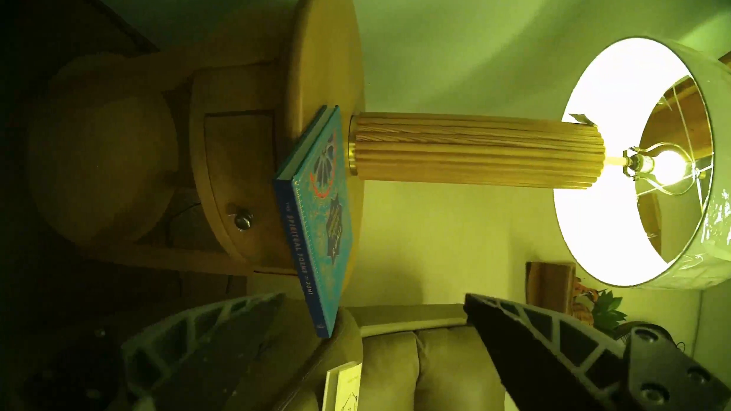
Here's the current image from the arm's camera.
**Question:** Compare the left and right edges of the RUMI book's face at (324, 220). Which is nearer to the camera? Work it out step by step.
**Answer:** Normal (right, down, forward): (0.99, 0.04, -0.13)
Result: the left edge

